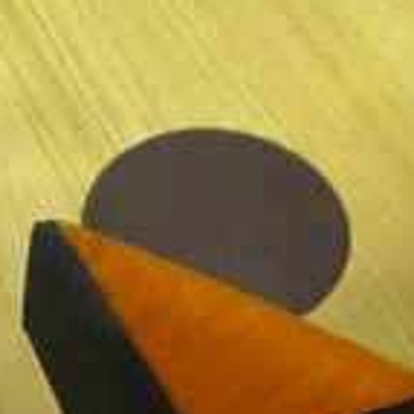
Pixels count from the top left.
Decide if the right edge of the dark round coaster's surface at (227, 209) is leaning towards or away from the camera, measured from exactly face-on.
Away.
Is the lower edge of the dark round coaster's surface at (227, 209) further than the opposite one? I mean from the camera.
No.
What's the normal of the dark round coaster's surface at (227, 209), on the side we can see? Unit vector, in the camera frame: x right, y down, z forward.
x=0.30, y=-0.50, z=-0.81
